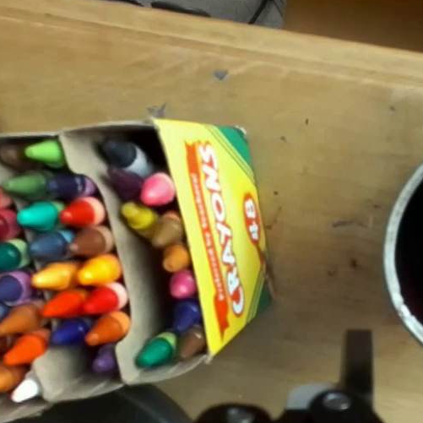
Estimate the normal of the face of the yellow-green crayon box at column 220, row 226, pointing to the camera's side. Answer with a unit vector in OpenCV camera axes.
x=0.92, y=-0.17, z=-0.35
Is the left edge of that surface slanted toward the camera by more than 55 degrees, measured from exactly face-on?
Yes.
